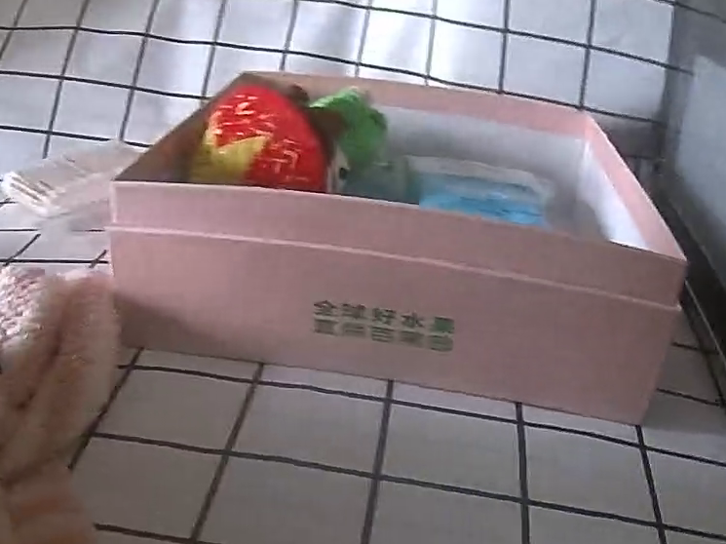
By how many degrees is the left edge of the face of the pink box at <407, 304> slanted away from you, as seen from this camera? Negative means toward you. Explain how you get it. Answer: Normal (right, down, forward): [-0.11, 0.43, -0.90]
Result: 4
